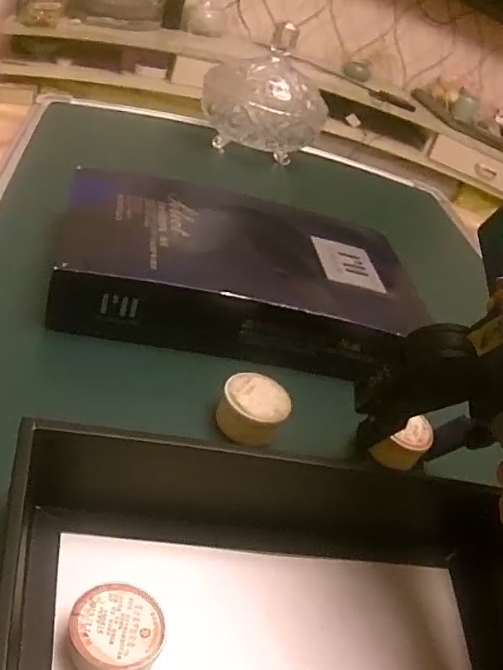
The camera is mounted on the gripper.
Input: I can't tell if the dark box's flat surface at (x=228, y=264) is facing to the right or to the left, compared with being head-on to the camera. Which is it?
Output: Right
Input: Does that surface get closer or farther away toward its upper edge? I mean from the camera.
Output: Farther away
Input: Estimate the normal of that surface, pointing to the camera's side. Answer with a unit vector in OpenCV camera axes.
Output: [0.31, -0.76, -0.57]
